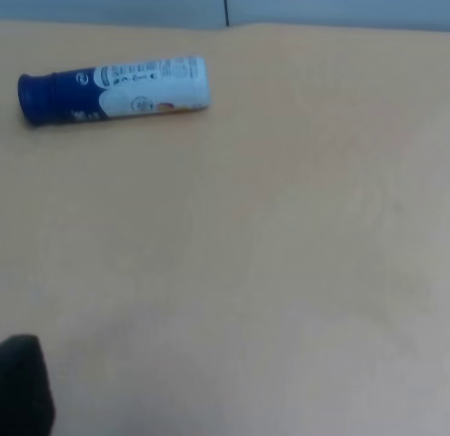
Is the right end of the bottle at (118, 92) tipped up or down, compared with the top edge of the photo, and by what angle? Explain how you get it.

Ends: right (208, 82); left (20, 103)
Result: Up by 7°.

